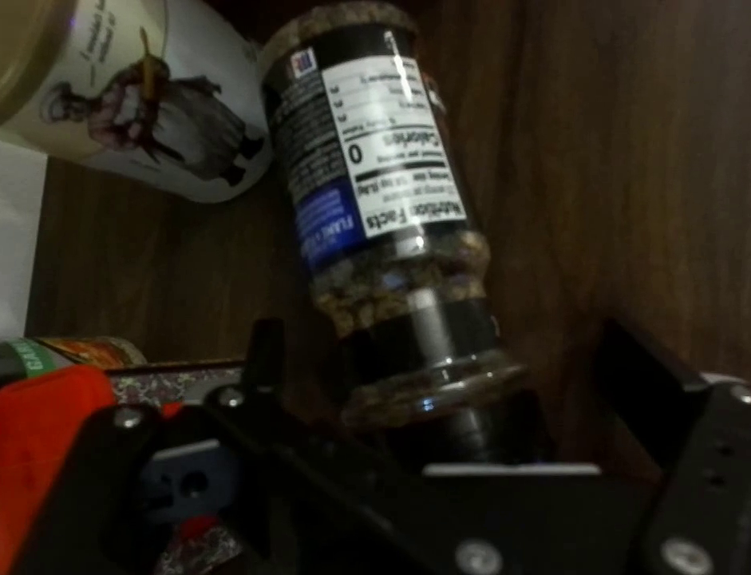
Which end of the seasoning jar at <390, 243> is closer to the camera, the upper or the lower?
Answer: the lower end
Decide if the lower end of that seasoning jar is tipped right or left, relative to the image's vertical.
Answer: right
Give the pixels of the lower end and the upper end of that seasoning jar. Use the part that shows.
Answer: <461, 470> and <316, 8>
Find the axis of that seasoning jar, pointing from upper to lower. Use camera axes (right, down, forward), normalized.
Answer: x=0.29, y=0.95, z=-0.13
